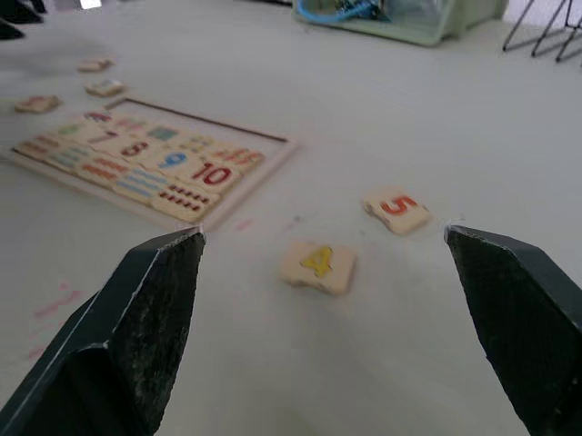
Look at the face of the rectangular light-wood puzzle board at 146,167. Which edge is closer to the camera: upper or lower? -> Lower.
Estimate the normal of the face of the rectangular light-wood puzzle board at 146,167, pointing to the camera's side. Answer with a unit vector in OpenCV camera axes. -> x=-0.01, y=-0.74, z=-0.67
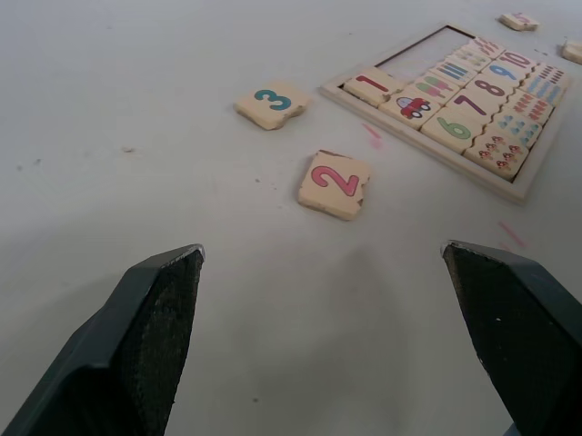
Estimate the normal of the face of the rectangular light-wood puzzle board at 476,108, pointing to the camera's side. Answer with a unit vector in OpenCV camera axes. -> x=0.16, y=-0.63, z=-0.76
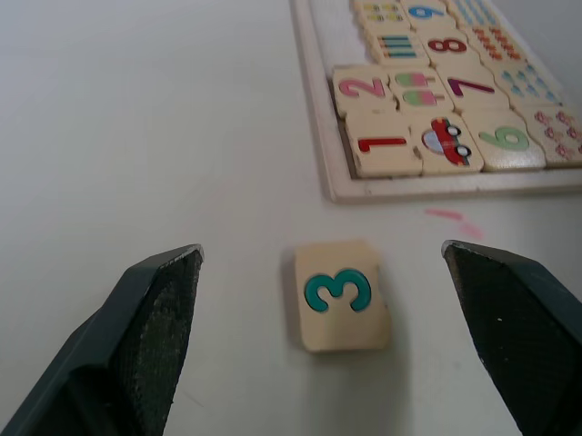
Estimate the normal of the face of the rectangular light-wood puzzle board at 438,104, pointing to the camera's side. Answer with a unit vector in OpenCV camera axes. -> x=0.01, y=-0.57, z=-0.82
